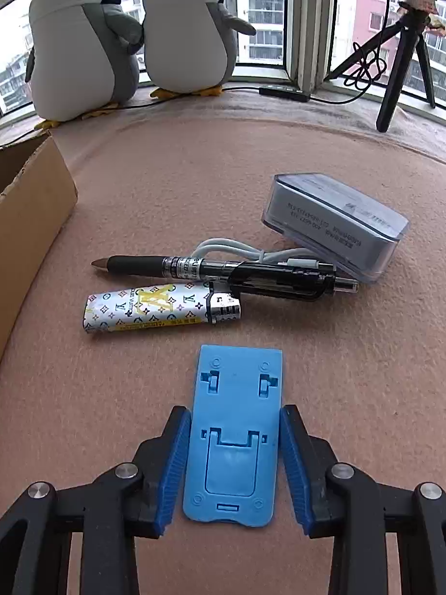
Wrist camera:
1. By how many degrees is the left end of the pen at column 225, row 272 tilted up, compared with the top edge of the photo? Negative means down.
6
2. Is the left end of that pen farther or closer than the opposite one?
Farther.
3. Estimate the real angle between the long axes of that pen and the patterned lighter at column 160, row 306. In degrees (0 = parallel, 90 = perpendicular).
21°.
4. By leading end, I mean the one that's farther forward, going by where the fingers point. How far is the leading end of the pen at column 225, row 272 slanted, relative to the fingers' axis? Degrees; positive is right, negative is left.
-74
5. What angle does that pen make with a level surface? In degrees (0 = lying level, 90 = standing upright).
6°.
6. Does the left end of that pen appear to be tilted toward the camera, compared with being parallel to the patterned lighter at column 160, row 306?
No.
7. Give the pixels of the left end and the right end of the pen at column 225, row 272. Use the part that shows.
column 92, row 262 and column 357, row 291
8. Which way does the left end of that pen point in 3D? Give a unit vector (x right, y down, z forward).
x=-0.95, y=-0.13, z=0.29
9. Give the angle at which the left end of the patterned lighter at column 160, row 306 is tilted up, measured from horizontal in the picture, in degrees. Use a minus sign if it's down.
-5
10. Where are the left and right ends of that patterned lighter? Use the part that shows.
column 82, row 314 and column 239, row 300
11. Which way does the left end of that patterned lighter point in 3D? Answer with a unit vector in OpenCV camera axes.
x=-1.00, y=0.07, z=0.00
